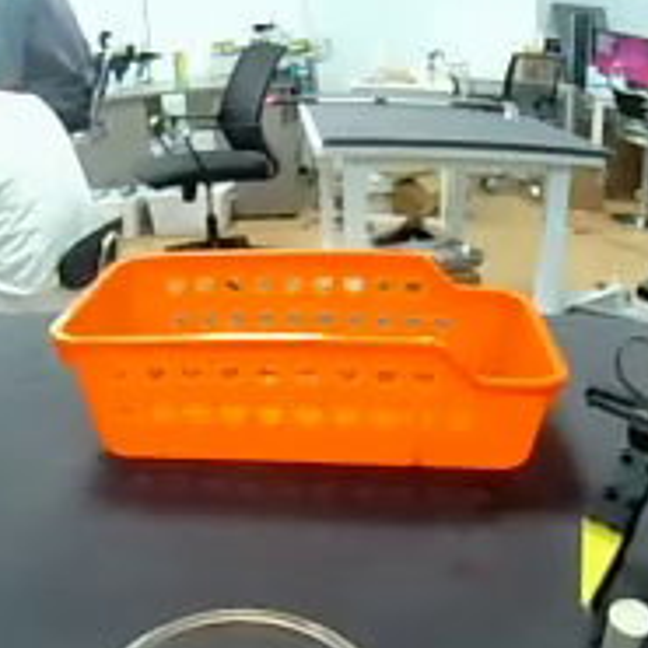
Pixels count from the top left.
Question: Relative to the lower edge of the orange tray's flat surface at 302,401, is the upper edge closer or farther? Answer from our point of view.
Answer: closer

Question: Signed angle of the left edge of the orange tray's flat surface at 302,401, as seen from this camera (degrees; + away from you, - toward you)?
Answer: 7

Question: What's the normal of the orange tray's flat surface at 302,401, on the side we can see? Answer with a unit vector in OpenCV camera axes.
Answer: [-0.07, 0.52, -0.85]

